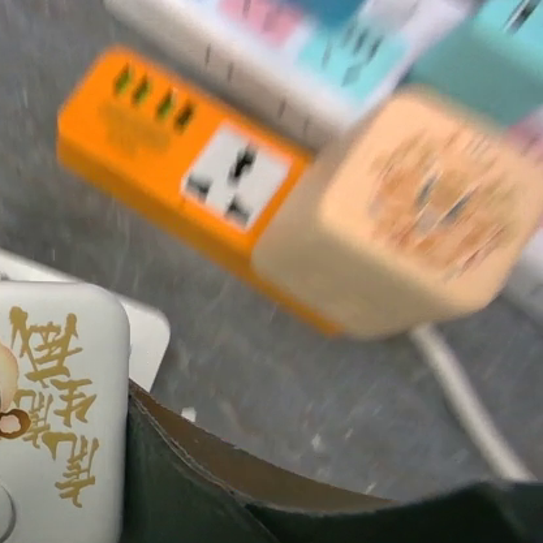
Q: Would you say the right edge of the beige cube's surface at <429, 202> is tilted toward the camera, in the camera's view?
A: No.
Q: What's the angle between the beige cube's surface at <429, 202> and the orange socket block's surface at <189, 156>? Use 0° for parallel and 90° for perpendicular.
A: 3 deg.
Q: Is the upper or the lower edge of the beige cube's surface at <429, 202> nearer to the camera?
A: Lower.
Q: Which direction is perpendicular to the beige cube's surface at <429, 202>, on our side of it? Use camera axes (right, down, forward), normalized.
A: x=0.36, y=-0.25, z=-0.90
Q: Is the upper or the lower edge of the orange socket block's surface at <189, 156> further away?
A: Upper.
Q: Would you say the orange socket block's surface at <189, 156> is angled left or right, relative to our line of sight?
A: Right.
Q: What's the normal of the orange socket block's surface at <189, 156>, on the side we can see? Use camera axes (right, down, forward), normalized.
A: x=0.33, y=-0.21, z=-0.92
